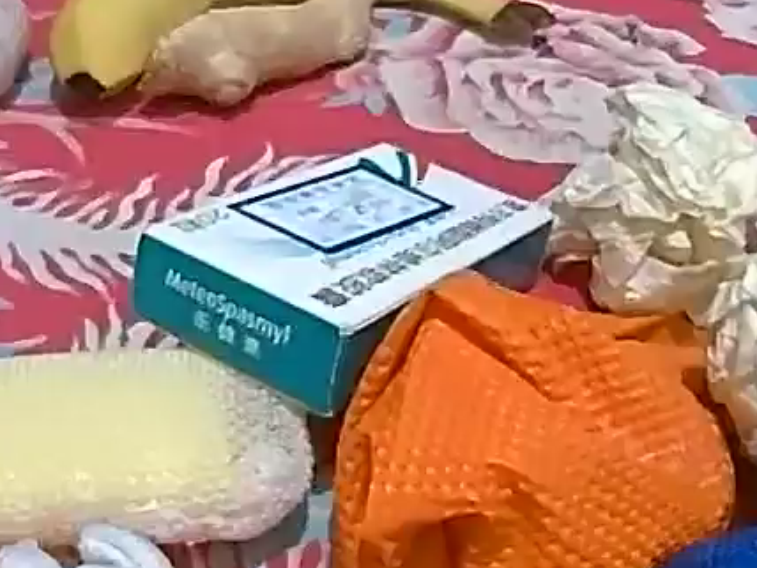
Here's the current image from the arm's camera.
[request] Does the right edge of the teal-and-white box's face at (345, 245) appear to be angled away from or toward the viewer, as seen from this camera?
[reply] away from the viewer
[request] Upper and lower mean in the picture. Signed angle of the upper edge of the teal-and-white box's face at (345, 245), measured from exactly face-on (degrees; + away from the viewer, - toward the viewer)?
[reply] 65
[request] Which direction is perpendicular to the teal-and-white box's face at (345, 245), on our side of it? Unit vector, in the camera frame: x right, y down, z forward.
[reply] (0.19, -0.88, -0.44)
